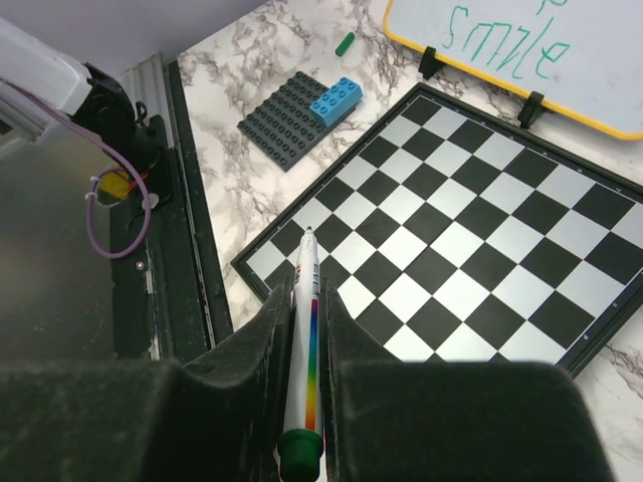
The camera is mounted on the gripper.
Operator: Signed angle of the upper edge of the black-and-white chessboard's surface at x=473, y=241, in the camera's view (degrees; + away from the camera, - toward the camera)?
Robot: 26
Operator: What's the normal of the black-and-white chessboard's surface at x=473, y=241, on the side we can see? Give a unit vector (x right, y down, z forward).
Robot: [-0.34, -0.44, -0.83]
